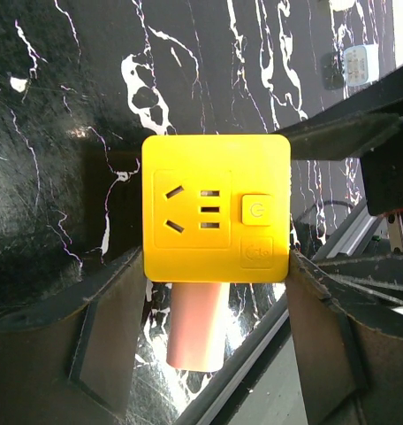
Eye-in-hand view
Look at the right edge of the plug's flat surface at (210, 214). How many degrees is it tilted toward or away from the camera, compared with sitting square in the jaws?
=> toward the camera by 2 degrees
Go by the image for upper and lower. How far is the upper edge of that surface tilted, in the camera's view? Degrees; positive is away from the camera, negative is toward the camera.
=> -3
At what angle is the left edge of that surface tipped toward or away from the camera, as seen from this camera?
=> away from the camera by 3 degrees
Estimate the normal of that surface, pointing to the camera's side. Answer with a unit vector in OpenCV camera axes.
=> x=-0.08, y=0.05, z=-1.00
